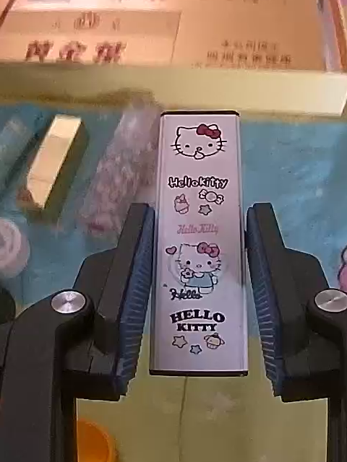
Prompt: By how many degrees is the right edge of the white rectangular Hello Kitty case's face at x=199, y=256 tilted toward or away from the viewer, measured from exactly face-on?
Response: toward by 4°

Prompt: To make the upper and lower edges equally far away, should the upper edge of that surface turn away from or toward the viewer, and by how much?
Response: turn it toward the viewer by 11°

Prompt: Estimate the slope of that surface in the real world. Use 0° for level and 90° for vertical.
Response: 12°

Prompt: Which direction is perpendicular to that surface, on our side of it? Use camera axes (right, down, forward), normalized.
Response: (-0.12, -0.25, -0.96)

